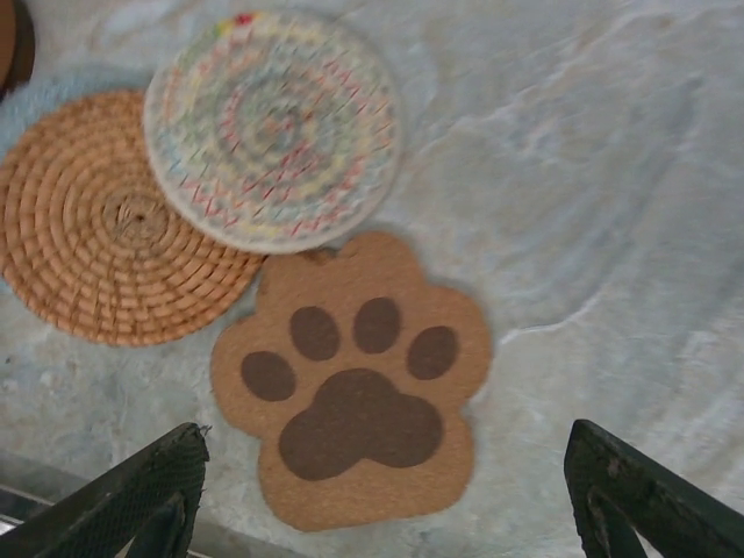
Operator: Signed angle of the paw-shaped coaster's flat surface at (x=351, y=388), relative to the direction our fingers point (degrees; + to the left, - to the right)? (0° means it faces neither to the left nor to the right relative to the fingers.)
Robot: -1
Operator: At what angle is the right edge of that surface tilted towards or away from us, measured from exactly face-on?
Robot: 3 degrees towards us.
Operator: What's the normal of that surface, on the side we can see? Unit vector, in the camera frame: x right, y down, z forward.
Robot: (-0.02, -0.09, -1.00)
